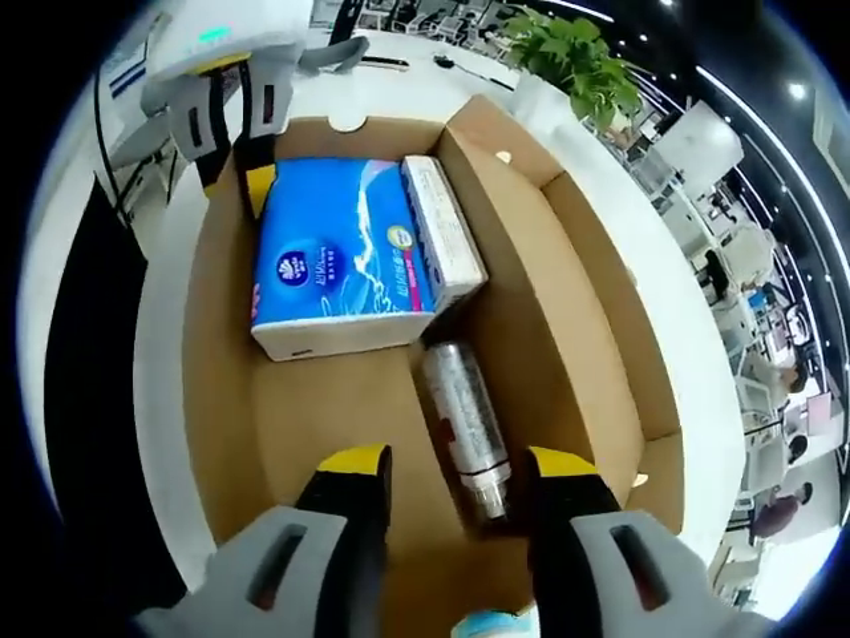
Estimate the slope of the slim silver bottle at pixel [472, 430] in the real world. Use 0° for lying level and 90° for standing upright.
2 degrees.
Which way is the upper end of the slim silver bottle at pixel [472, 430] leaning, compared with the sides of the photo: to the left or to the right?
Left.
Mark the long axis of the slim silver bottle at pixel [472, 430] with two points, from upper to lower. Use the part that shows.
[446, 342] and [498, 518]
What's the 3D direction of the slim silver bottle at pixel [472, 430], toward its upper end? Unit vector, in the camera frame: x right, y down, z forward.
(-0.25, -0.92, 0.32)
